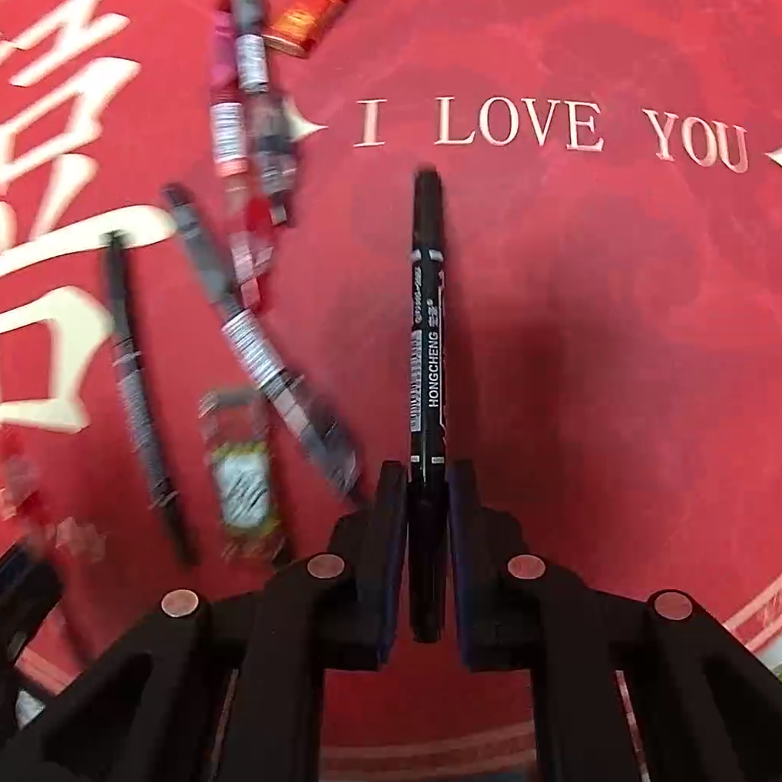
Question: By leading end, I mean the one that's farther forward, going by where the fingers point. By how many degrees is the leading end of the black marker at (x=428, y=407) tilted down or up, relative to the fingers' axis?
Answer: Up by 65°

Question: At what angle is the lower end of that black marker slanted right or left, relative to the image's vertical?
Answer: 0°

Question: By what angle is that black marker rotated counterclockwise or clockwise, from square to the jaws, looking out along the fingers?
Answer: 0°

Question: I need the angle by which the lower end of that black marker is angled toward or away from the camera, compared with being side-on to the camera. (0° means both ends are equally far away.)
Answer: Toward the camera by 5°

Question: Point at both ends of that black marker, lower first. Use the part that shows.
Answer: (x=429, y=643) and (x=427, y=169)

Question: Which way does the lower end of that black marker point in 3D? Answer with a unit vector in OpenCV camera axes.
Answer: (-0.01, 1.00, -0.10)

